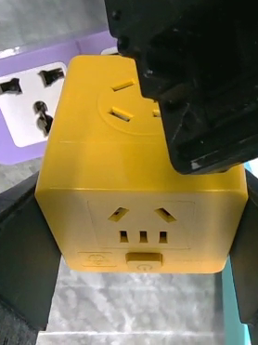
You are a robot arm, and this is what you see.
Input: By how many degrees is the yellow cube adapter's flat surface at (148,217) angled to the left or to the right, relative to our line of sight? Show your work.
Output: Normal (right, down, forward): x=-0.08, y=0.71, z=-0.70
Result: 4 degrees left
